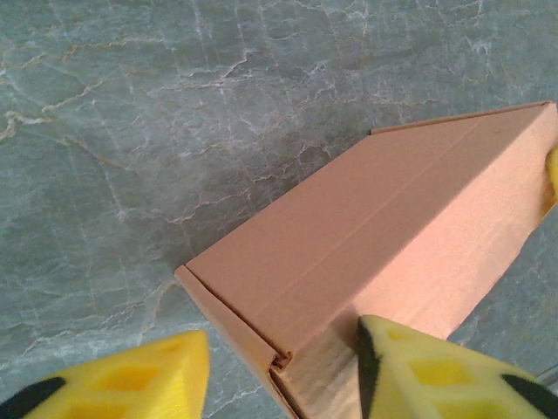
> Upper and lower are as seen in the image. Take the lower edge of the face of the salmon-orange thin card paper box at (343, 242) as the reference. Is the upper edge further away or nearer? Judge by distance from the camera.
Further away.
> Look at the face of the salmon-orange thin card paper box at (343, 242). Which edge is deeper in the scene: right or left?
The left edge.
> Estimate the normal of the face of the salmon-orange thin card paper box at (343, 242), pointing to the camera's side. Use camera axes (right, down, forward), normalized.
[-0.43, -0.83, -0.36]
